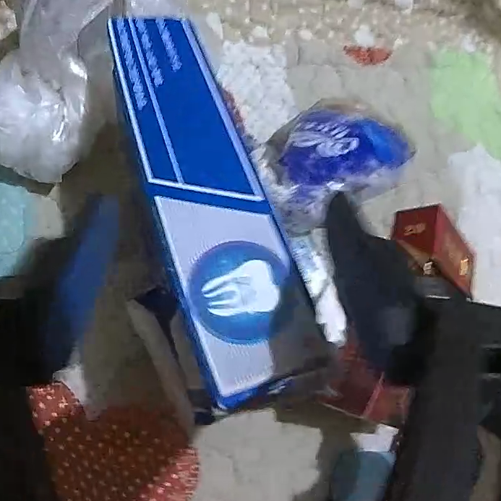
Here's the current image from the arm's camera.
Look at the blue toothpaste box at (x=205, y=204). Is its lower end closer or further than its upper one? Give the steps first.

Ends: lower (x=276, y=395); upper (x=141, y=9)
Axis, upper to lower (right, down, forward): [0.34, 0.90, -0.26]
Result: closer

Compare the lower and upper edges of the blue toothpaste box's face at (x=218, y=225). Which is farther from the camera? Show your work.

Normal (right, down, forward): [0.28, -0.36, -0.89]
Result: the upper edge

